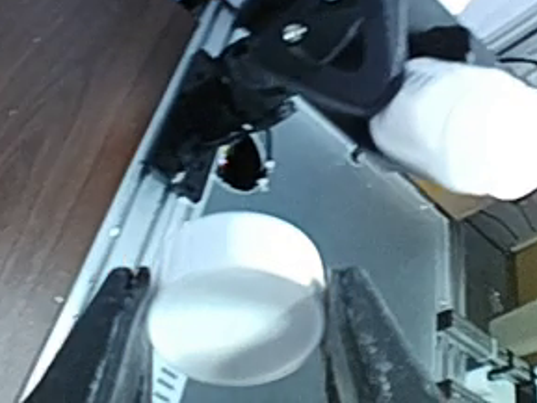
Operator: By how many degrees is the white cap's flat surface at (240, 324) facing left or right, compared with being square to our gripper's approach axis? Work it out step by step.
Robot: Normal (right, down, forward): x=0.07, y=0.39, z=-0.92
Fingers: x=-0.04, y=-0.71, z=0.71
Result: 1° right
